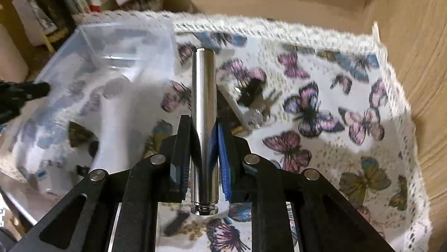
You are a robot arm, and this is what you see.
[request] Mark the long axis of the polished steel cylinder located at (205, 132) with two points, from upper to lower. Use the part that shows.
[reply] (204, 47) and (205, 215)
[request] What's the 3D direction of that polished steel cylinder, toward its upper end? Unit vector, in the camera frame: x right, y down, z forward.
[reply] x=-0.03, y=-0.99, z=0.12
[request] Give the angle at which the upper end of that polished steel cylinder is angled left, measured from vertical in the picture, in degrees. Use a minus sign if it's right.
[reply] 0
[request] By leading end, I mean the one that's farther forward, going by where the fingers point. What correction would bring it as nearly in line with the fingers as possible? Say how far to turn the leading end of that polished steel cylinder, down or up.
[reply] turn it 53° down
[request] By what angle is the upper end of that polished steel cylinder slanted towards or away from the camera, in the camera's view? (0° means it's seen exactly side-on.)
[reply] 6° away from the camera
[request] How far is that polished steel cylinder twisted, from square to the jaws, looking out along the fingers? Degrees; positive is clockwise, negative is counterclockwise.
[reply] 0
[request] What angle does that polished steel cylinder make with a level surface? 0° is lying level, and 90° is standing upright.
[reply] 22°
